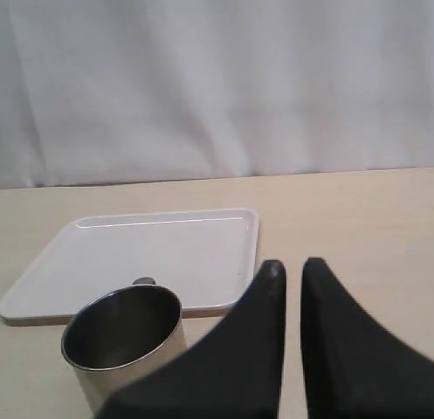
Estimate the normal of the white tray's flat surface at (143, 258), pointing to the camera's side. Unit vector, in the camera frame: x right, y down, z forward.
[-0.13, -0.88, -0.46]
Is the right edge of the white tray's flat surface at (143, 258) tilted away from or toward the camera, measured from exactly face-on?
Toward
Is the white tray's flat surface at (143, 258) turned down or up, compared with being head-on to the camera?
Up
